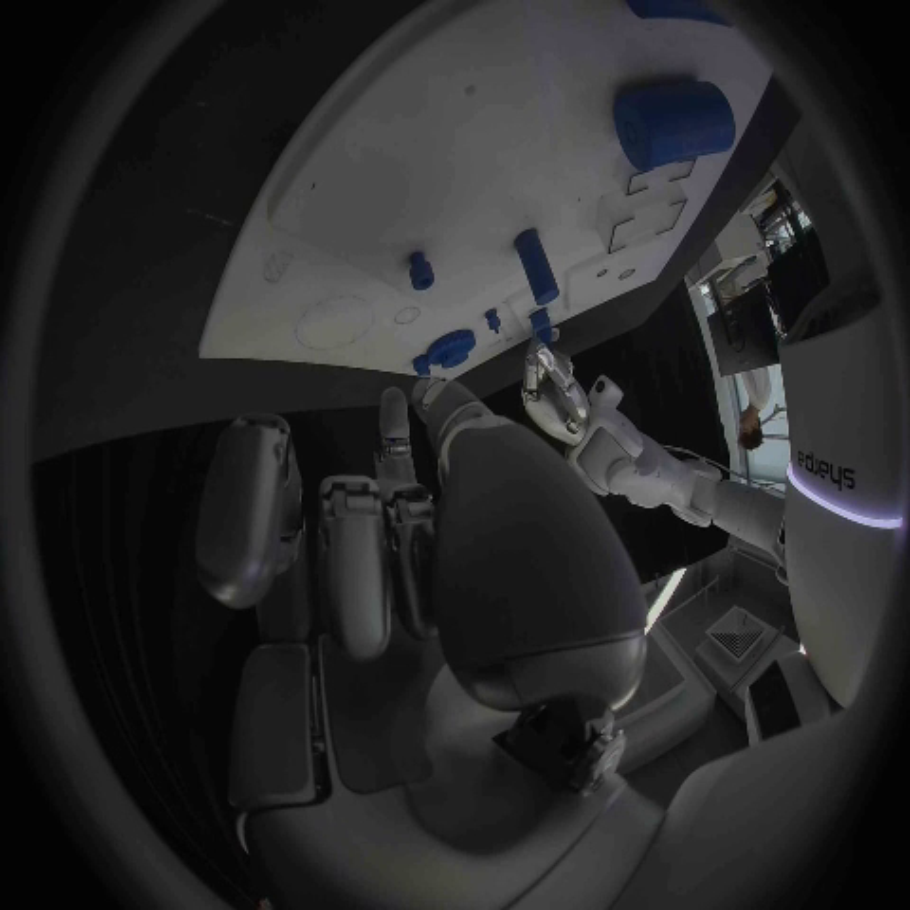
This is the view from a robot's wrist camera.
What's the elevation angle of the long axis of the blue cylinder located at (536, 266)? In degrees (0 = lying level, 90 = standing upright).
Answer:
90°
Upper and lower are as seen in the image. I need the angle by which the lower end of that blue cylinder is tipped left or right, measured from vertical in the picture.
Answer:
right by 21°
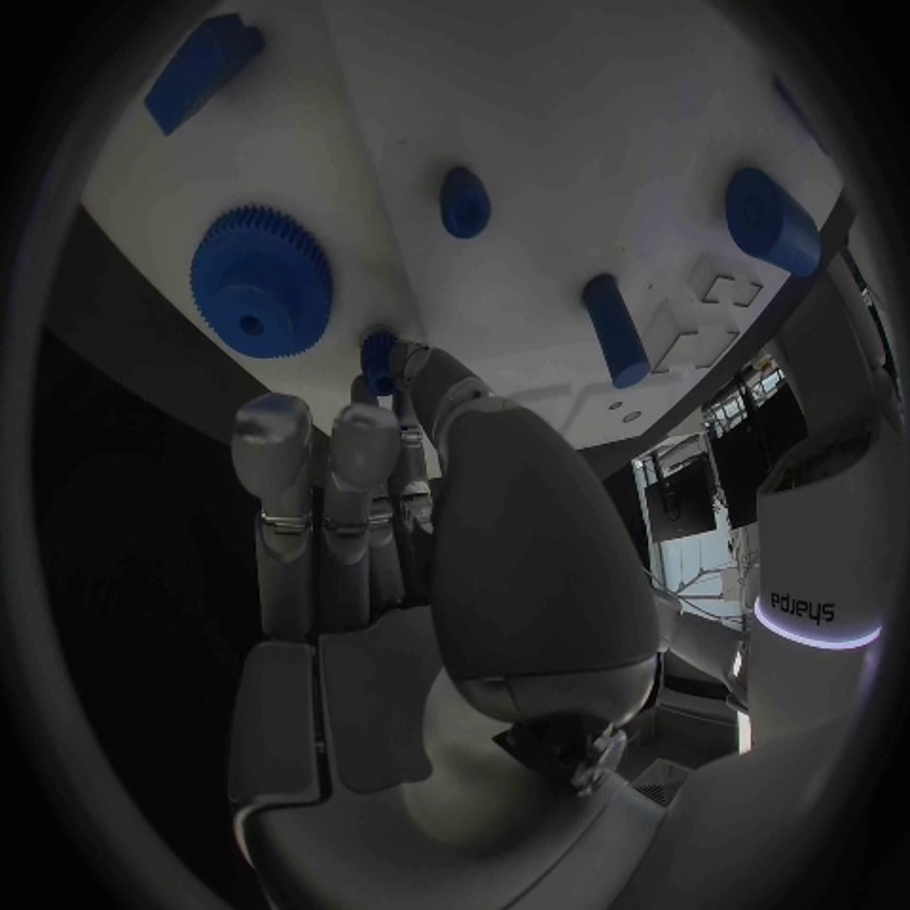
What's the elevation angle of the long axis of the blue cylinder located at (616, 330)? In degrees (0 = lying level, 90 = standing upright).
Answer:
89°
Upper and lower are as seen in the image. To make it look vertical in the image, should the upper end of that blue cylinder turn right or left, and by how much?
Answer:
turn it right by 22°
